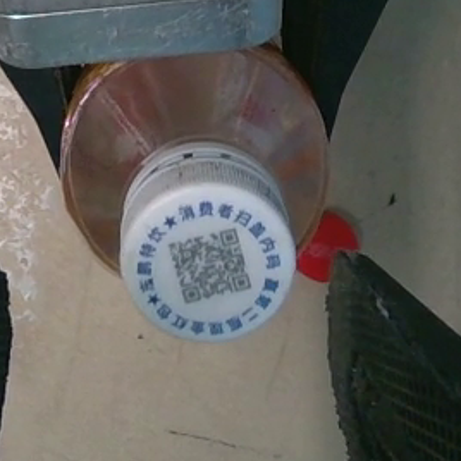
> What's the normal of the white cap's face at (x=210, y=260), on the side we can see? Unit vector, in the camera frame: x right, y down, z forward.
x=0.09, y=0.43, z=-0.90
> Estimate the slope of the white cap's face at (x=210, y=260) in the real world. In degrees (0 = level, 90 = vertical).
16 degrees
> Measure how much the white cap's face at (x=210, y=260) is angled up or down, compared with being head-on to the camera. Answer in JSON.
{"direction": "down", "degrees": 28}
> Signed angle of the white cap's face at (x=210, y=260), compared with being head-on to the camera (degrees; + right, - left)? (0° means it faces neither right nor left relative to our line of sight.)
4
